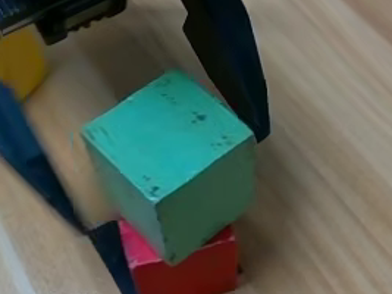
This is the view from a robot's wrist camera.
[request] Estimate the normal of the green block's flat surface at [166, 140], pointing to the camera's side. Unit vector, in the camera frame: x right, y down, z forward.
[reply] (-0.11, -0.66, -0.74)
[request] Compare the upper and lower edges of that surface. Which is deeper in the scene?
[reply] The upper edge.
